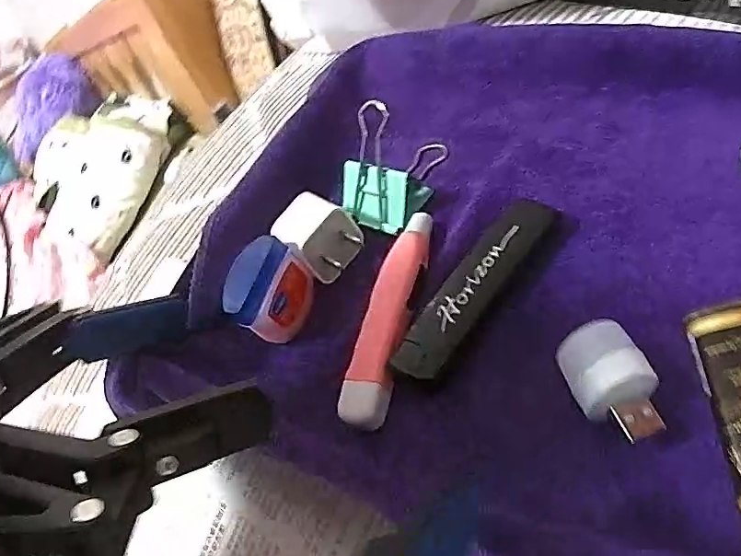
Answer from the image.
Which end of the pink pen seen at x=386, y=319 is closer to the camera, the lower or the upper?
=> Lower
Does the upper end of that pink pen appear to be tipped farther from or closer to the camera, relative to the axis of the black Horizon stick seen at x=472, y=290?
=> Farther
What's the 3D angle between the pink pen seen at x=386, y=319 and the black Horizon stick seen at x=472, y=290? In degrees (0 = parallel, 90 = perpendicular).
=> 26°
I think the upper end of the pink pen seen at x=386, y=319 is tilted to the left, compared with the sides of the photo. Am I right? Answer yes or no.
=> No
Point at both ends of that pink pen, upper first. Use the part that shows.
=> x=422, y=213 and x=356, y=428
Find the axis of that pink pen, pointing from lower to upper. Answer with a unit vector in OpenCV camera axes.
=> [0.30, -0.82, 0.49]
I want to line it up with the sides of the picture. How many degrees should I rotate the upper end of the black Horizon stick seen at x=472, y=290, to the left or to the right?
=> Turn it 37° left
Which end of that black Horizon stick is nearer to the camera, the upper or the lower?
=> Lower
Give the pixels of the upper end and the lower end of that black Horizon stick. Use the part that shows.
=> x=542, y=200 and x=405, y=382
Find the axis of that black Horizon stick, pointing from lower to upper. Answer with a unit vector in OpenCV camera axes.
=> [0.62, -0.76, 0.18]
